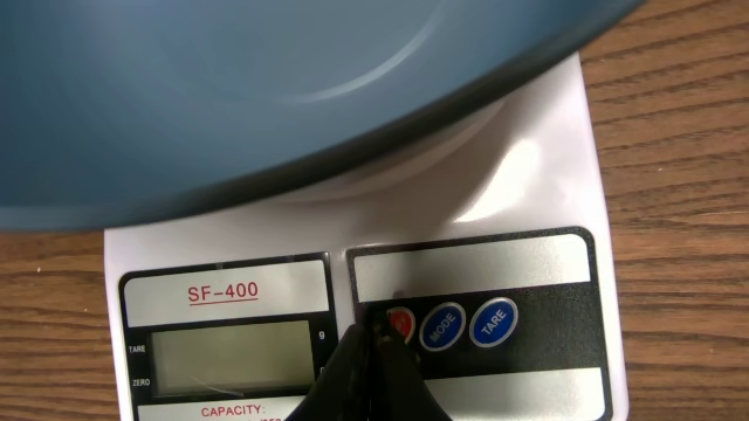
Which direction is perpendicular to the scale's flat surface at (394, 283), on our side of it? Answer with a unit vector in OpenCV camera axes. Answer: (-0.11, -0.03, -0.99)
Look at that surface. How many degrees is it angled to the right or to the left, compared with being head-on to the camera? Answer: 3 degrees to the left
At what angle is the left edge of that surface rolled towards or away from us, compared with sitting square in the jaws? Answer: 6 degrees away from us
